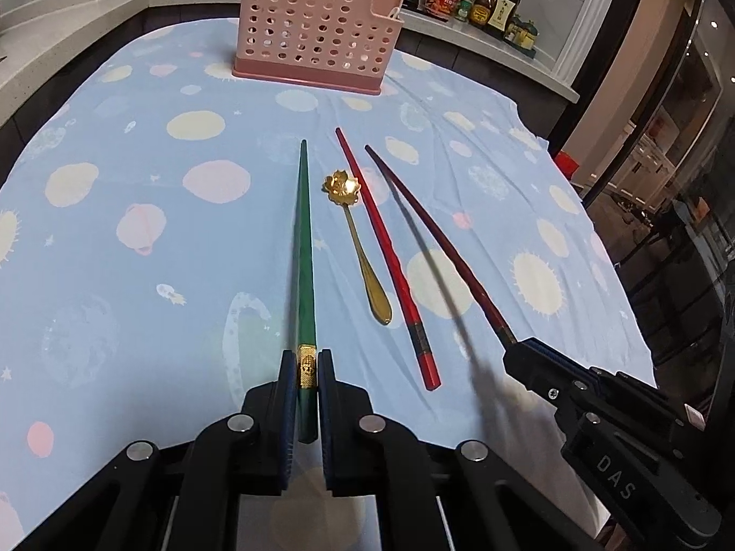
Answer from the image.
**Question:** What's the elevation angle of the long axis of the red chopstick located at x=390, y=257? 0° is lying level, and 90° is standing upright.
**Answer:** 1 deg

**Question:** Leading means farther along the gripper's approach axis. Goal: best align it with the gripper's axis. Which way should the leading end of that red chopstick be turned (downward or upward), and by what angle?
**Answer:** turn it down by 41 deg

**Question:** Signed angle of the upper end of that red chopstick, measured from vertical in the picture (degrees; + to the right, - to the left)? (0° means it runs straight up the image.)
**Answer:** -20

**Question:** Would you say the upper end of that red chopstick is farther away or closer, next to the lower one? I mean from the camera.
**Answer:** farther away

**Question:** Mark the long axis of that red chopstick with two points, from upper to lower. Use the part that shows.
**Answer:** x=336, y=128 and x=434, y=389

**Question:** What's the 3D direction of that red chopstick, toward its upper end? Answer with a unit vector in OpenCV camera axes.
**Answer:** x=-0.26, y=-0.83, z=0.49

